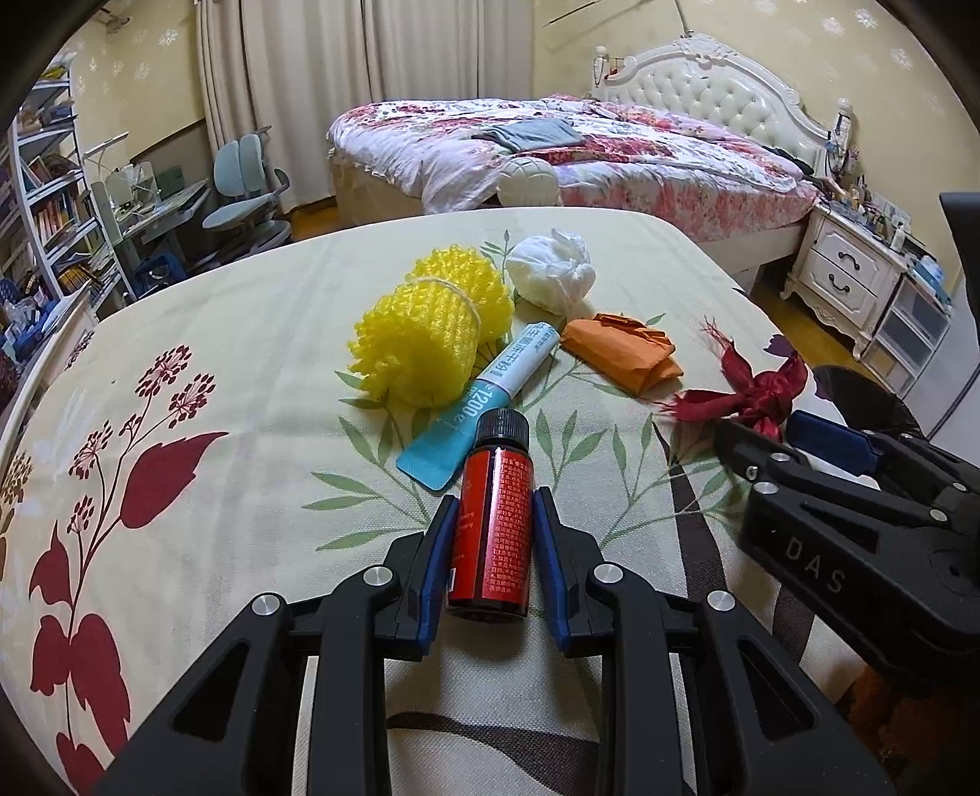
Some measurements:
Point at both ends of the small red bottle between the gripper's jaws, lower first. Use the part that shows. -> x=481, y=620 and x=509, y=408
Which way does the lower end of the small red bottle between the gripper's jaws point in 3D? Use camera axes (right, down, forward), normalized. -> (-0.12, 0.71, -0.69)
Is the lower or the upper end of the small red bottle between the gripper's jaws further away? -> The upper end
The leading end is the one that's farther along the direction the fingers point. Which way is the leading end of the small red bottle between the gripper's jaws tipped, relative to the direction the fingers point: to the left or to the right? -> Right
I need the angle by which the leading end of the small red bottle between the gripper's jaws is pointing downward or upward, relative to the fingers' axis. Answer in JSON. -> {"direction": "up", "degrees": 32}
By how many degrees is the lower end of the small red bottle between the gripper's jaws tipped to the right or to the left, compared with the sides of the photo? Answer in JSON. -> {"direction": "left", "degrees": 8}
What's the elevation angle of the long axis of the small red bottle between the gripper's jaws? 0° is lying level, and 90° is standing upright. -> 2 deg
